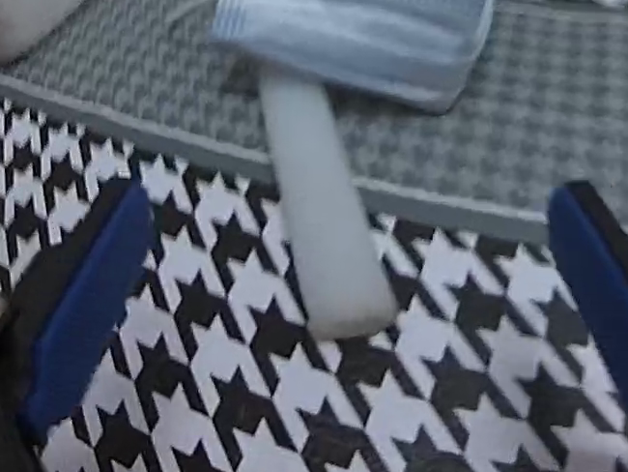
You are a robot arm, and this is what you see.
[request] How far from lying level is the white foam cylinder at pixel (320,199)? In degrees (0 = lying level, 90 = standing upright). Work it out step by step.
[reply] Ends: upper (286,58); lower (357,337)
Axis, lower to upper (right, down, forward): [-0.18, -0.81, 0.56]
Up: [-0.14, -0.55, -0.83]
Result: 0 deg.
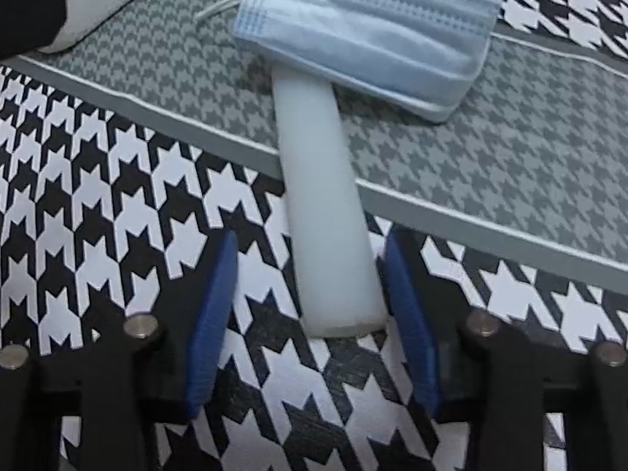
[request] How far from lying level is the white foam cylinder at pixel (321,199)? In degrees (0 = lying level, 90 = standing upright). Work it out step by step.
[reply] Ends: upper (296,59); lower (346,339)
Axis, lower to upper (right, down, forward): [-0.14, -0.87, 0.47]
Up: [-0.07, -0.48, -0.88]
Result: 1 deg.
